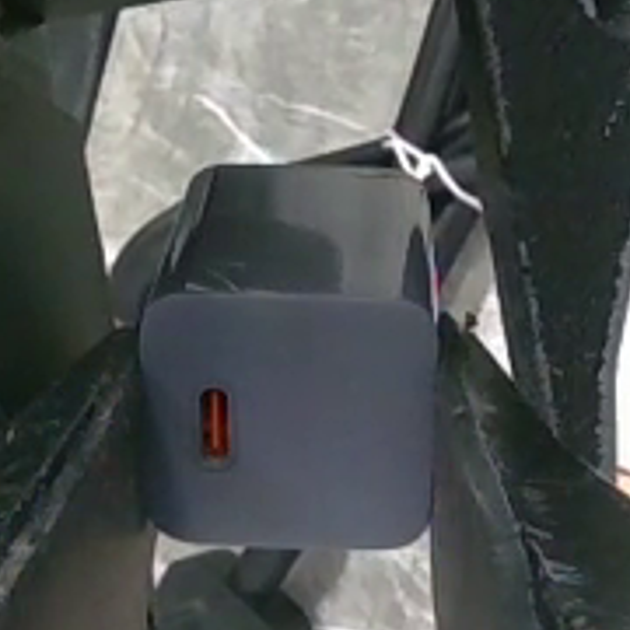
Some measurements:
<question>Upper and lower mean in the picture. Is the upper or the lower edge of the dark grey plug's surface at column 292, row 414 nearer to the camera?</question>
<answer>upper</answer>
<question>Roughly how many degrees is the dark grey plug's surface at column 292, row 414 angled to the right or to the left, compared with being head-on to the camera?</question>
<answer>left by 3°</answer>
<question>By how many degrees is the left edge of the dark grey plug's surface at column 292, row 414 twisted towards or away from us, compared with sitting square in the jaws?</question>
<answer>0°</answer>
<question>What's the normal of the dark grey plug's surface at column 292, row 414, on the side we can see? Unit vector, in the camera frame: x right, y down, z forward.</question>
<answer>(-0.04, 0.45, -0.89)</answer>
